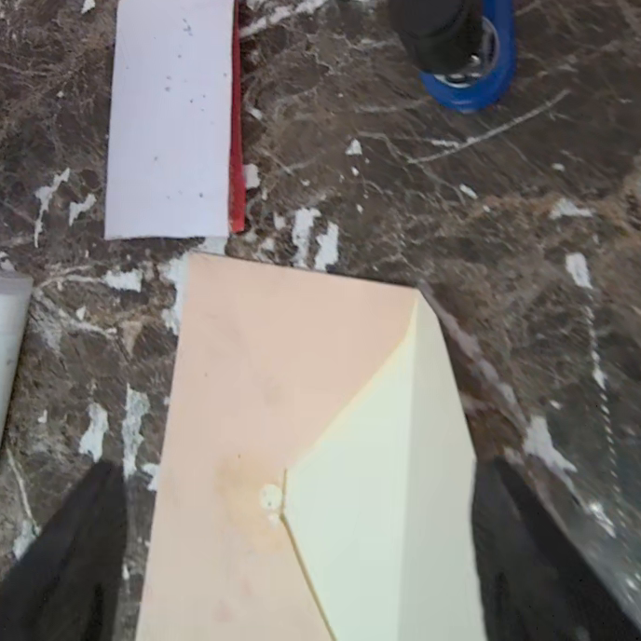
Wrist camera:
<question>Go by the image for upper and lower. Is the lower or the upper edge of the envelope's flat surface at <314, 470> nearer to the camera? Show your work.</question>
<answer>Normal (right, down, forward): (-0.43, 0.09, -0.90)
Result: upper</answer>
